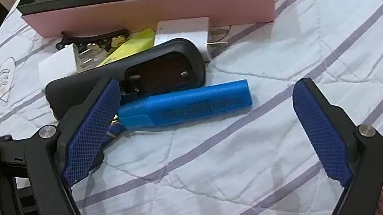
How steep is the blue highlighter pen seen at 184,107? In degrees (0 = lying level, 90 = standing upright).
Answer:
0°
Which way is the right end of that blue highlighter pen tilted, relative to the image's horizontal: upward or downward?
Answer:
Upward
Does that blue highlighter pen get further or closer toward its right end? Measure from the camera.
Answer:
Closer
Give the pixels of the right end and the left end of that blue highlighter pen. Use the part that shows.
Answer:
249,91 and 118,118
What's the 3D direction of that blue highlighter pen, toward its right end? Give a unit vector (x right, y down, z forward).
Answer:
x=0.96, y=-0.21, z=-0.19
